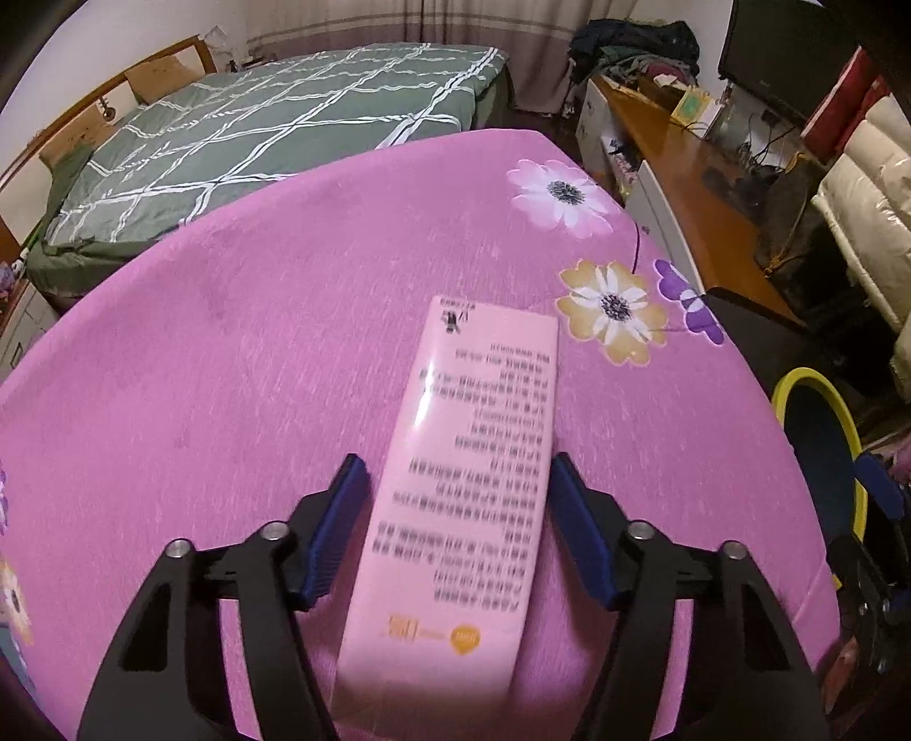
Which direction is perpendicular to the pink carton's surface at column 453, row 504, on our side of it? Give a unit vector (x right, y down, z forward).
(0.08, -0.46, -0.88)
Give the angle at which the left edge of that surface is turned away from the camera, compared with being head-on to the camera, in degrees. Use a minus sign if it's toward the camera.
-5
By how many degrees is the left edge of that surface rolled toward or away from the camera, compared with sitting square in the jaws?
toward by 3 degrees
